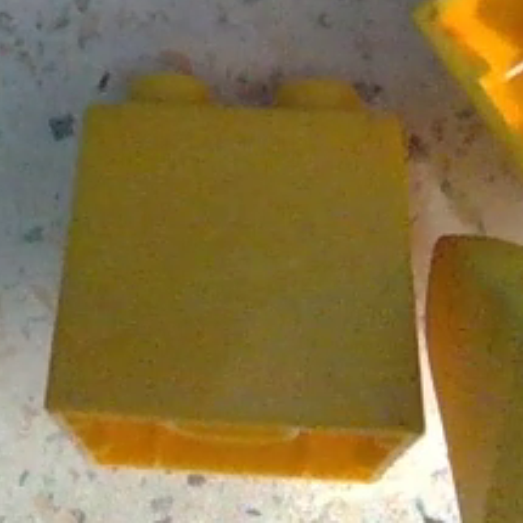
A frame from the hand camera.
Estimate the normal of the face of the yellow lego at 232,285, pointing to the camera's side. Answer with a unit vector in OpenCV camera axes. (0.01, -0.30, -0.95)
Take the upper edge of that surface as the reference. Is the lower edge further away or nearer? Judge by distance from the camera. Nearer
